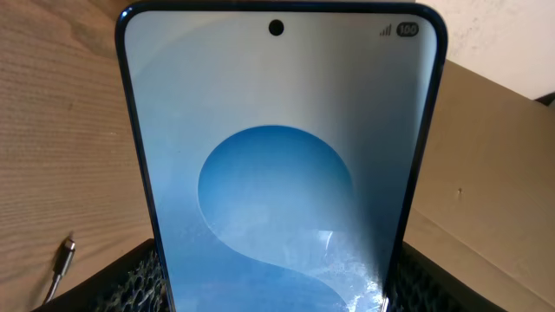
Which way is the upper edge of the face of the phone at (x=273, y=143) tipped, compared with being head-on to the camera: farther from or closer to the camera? Closer.
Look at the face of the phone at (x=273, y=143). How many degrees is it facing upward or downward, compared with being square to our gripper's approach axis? 5 deg up.
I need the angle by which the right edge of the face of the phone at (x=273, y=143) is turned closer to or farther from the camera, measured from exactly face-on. 4 deg closer.
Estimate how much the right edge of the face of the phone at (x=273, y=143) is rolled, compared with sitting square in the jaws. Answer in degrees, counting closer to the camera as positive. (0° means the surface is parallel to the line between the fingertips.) 2
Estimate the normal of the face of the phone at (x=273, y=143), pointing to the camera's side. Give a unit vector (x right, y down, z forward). [-0.05, 0.36, -0.93]
